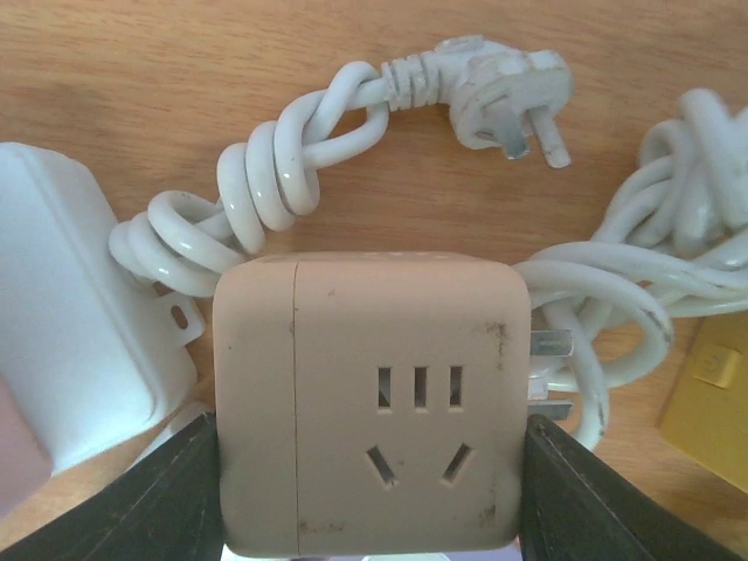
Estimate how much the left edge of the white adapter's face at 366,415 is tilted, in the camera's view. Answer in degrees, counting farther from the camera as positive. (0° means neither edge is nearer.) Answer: -1
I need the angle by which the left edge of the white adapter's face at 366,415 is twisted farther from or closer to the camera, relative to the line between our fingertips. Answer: Closer to the camera by 2 deg
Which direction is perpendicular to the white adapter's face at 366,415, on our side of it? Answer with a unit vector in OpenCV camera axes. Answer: (0.04, 0.01, -1.00)
